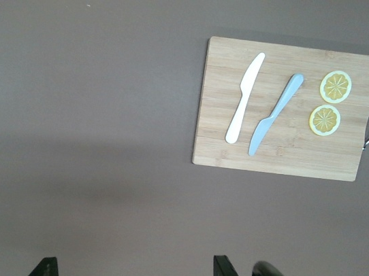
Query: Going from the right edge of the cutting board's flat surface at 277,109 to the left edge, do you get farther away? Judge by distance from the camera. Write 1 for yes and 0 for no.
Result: 0
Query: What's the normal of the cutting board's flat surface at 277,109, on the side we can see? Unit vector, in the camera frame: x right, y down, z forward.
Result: [0.13, 0.09, -0.99]
